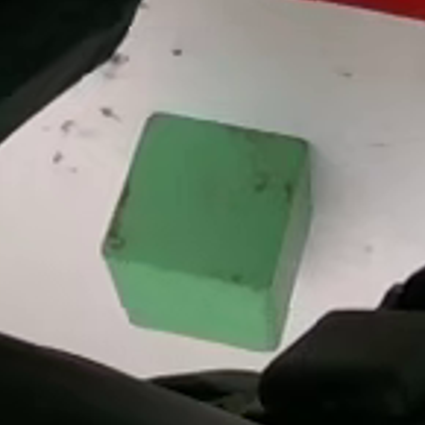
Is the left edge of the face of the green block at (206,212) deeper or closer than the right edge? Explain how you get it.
Normal (right, down, forward): [-0.13, -0.43, -0.89]
Result: deeper
